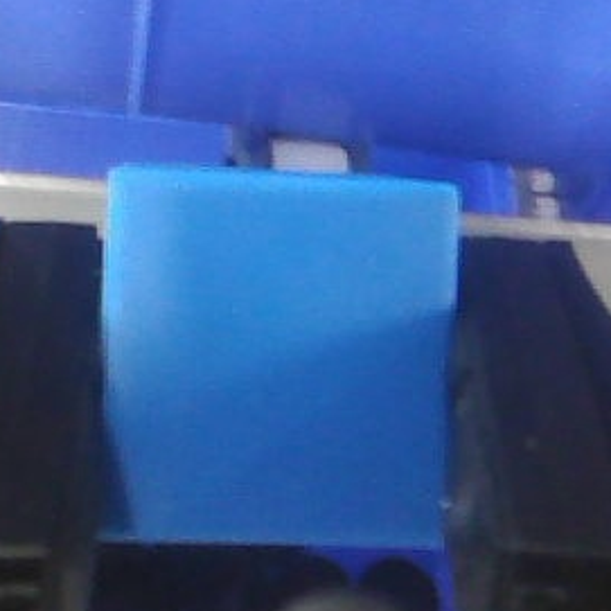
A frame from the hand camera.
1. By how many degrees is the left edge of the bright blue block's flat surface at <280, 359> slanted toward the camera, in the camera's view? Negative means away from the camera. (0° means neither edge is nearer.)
6
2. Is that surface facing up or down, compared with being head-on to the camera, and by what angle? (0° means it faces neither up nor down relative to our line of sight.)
18 degrees down
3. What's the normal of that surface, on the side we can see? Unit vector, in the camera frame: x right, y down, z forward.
x=0.12, y=0.27, z=-0.96
